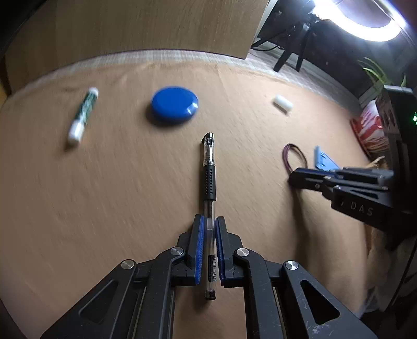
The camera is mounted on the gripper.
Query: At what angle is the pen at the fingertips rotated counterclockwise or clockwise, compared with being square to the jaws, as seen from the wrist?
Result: 1 degree counterclockwise.
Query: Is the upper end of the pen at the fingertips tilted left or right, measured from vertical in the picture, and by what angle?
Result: 1 degree left.
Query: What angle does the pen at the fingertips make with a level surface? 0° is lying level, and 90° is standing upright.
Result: 2 degrees.
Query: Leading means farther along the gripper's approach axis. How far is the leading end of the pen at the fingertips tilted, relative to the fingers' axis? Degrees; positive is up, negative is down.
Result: 56
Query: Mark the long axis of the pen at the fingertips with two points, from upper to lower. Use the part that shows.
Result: (208,132) and (211,300)
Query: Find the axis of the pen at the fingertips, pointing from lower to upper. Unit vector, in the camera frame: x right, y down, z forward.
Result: x=-0.02, y=-0.93, z=0.37
